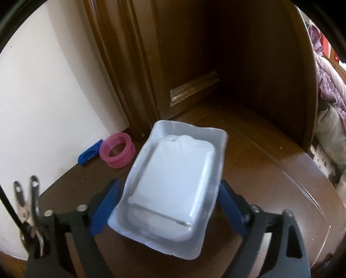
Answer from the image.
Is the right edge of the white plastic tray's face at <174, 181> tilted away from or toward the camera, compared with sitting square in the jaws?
Toward the camera.
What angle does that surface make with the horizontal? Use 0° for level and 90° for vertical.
2°.
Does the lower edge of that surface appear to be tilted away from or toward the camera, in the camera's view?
Toward the camera.
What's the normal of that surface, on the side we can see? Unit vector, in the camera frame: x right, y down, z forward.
x=-0.11, y=-0.61, z=-0.78
